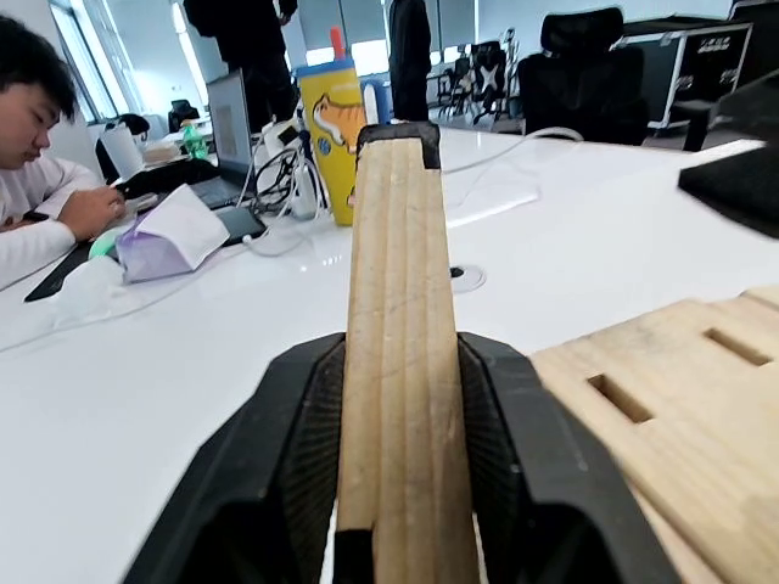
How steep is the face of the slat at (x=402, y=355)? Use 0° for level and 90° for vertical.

24°.

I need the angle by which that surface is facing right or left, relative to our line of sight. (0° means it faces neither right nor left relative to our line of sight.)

Left by 1°.

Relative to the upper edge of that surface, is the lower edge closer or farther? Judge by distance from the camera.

Closer.

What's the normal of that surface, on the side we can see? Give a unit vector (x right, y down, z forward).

(-0.04, -0.61, -0.79)

